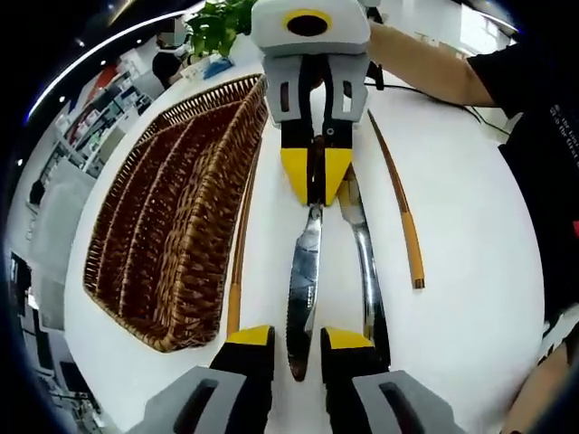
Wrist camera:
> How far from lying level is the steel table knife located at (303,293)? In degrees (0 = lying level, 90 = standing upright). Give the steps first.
Ends: upper (312,204); lower (293,380)
Axis, lower to upper (right, down, forward): (0.13, -0.84, 0.52)
Up: (-0.22, -0.46, -0.86)
Result: 5 deg.
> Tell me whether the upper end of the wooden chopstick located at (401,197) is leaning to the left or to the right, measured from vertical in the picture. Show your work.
Ends: upper (367,110); lower (418,289)
Result: Left.
